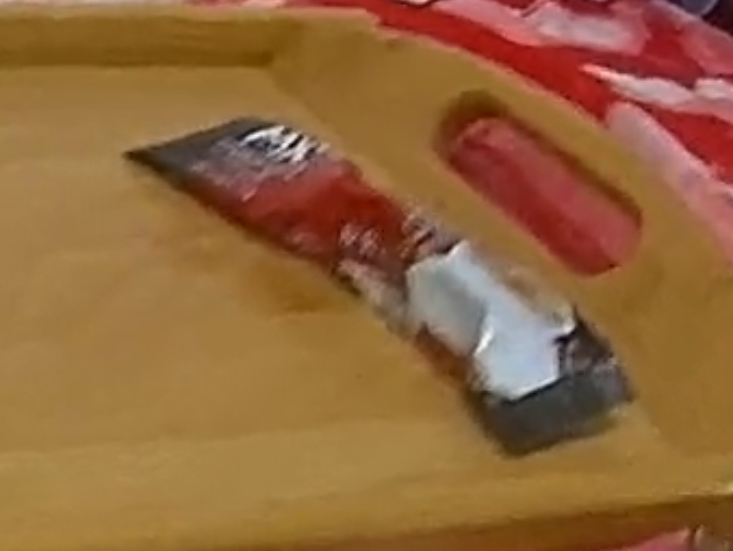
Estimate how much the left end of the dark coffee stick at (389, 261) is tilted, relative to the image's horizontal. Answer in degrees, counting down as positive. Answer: -35
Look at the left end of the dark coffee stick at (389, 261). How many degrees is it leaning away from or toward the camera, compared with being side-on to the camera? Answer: away by 43 degrees
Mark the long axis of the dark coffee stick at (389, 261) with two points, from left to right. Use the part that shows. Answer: (156, 107) and (612, 427)
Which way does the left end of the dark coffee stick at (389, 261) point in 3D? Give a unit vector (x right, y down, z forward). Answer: [-0.61, -0.41, 0.67]
